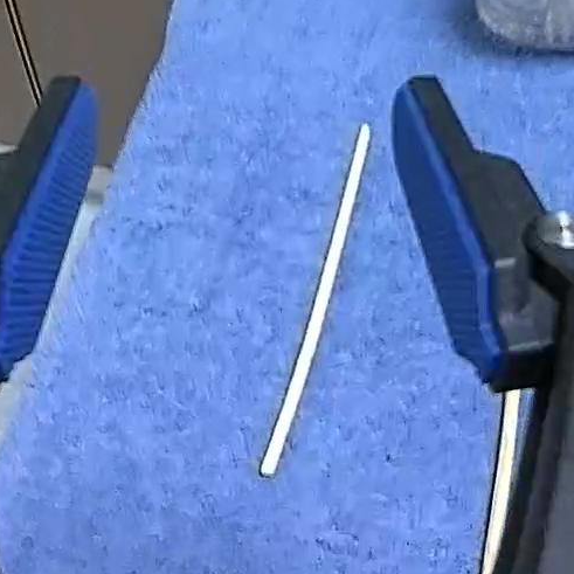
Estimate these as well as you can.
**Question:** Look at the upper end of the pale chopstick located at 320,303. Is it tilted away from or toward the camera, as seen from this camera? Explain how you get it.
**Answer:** Ends: upper 366,124; lower 266,477
Axis, lower to upper (right, down, forward): (0.25, -0.86, 0.45)
Result: Away.

